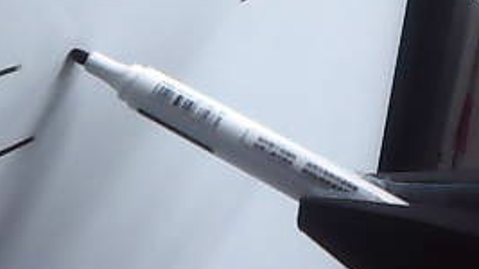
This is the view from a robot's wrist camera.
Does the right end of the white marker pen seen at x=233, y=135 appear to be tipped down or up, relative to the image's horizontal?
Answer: down
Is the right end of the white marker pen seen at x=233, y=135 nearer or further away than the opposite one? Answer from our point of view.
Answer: nearer
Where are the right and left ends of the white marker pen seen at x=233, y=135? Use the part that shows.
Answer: x=397, y=217 and x=70, y=54
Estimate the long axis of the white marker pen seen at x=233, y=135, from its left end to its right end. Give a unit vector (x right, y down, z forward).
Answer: x=0.87, y=0.43, z=-0.23
